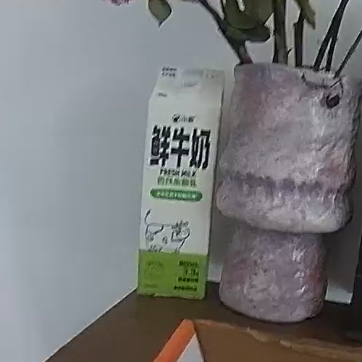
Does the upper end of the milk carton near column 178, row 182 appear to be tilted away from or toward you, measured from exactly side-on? toward
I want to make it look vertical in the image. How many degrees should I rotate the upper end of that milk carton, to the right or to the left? turn it left by 4°
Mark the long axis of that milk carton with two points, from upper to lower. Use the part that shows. column 189, row 68 and column 172, row 297
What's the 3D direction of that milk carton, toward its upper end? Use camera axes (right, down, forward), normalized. (0.07, -0.99, -0.13)
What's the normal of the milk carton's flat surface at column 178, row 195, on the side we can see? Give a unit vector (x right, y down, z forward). (-0.11, 0.13, -0.99)
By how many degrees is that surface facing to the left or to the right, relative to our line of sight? left by 7°
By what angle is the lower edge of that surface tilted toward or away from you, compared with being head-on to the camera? away by 9°
